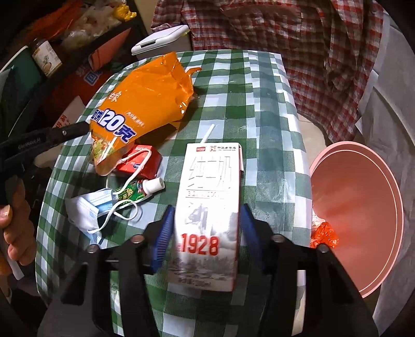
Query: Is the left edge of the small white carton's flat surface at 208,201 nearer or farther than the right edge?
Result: Farther.
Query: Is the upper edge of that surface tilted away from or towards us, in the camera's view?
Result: Away from us.
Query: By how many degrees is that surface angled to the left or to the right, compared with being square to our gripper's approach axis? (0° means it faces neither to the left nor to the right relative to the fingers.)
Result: 13° to the left.
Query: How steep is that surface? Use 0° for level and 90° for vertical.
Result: 1°.
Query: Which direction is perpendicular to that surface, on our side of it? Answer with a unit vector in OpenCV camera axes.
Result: [-0.17, -0.44, -0.88]
